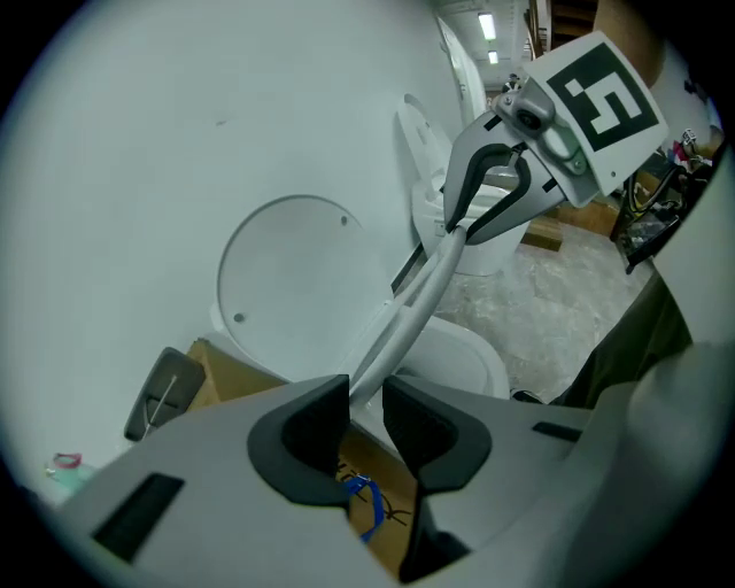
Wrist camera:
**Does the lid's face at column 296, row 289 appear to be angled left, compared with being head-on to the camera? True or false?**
False

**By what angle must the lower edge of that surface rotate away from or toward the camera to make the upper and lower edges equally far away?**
Turn it 12° toward the camera

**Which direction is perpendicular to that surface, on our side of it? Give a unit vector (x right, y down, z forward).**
[0.72, 0.20, -0.66]

